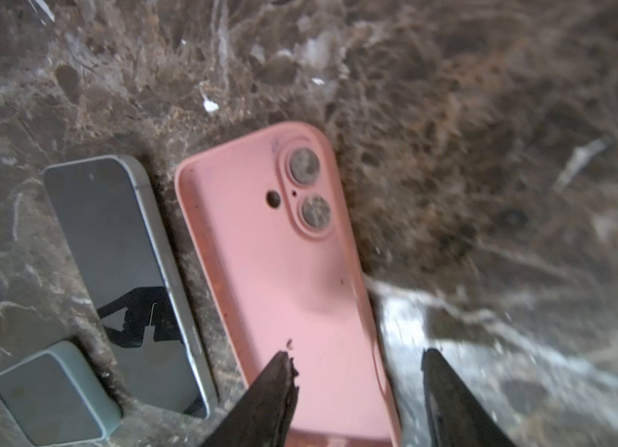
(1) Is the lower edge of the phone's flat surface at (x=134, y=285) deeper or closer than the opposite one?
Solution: Deeper
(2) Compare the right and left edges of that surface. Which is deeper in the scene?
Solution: Left
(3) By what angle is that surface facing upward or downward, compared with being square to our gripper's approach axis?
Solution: 9° up
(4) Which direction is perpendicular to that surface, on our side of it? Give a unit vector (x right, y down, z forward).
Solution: (-0.45, 0.29, -0.84)
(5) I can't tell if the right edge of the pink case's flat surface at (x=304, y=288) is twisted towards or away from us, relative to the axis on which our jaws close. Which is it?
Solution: Towards
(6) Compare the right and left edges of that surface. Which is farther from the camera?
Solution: Left
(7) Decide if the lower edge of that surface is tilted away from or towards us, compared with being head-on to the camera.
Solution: Away
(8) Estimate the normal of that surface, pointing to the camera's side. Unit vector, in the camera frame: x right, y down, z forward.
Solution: (-0.44, 0.27, -0.85)
